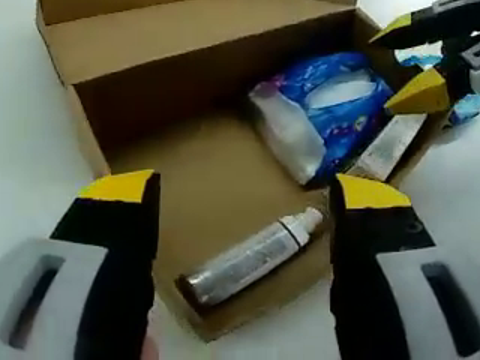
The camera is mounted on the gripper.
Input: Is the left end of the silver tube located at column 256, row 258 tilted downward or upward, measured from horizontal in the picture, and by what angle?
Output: downward by 32 deg
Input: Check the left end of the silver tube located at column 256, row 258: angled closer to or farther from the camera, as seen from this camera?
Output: closer to the camera
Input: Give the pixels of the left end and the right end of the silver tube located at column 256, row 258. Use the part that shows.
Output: column 186, row 296 and column 321, row 212
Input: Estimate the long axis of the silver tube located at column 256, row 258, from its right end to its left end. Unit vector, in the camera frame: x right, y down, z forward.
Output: [-0.79, 0.41, -0.46]
